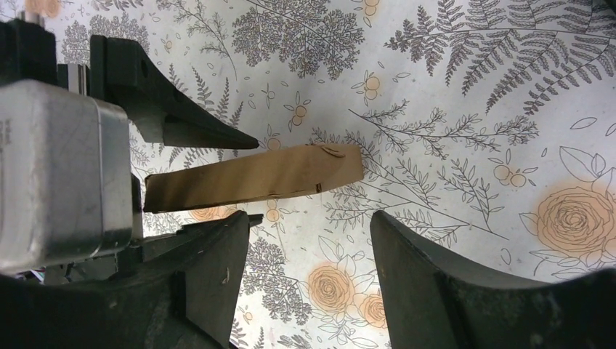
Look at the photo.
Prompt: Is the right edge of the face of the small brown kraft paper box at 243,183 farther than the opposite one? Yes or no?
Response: No

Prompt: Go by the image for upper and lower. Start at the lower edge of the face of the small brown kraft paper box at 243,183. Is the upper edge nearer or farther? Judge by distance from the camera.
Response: Farther

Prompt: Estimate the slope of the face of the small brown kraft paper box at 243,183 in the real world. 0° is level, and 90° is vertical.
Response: 17 degrees

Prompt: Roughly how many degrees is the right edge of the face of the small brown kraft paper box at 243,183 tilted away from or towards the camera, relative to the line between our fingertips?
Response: 27 degrees towards

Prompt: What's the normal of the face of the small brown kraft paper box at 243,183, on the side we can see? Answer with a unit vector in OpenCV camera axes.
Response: x=-0.47, y=-0.23, z=-0.85

